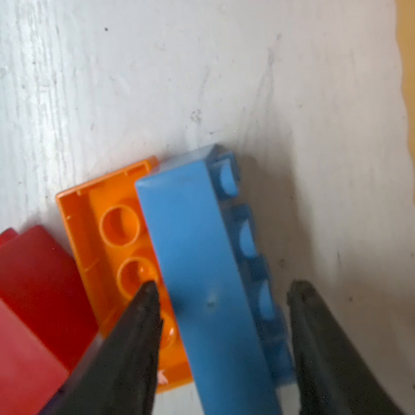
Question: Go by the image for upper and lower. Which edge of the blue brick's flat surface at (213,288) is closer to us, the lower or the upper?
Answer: the upper edge

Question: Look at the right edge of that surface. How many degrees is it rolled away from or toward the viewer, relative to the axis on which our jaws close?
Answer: 8 degrees toward the viewer

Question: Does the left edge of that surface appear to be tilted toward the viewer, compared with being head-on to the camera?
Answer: nope

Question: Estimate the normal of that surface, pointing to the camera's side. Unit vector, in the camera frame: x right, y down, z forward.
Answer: (-0.16, 0.29, -0.94)

